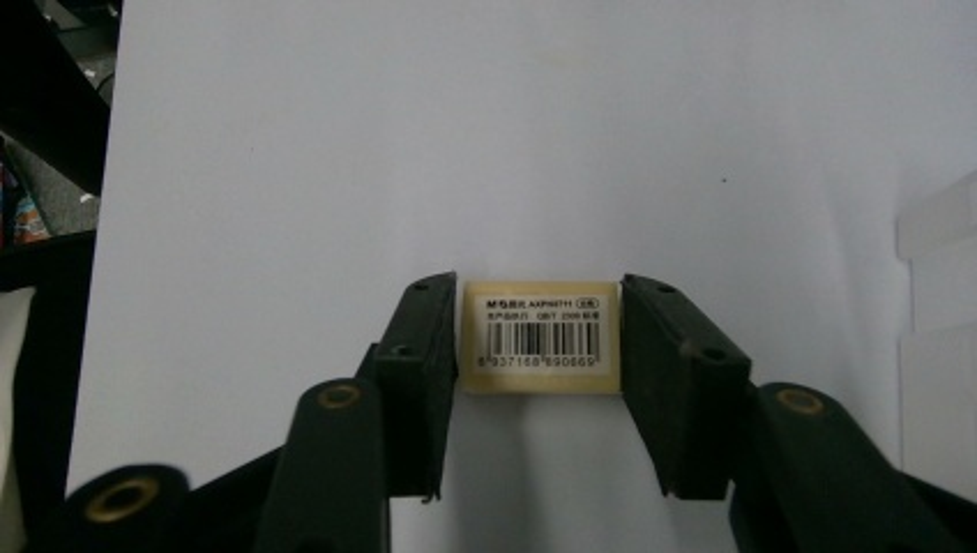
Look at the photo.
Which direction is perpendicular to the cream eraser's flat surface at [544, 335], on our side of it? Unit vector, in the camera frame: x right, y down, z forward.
(-0.07, -0.21, -0.97)

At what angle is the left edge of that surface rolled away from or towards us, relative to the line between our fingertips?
away from us by 5°

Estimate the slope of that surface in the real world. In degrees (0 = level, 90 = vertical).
3°

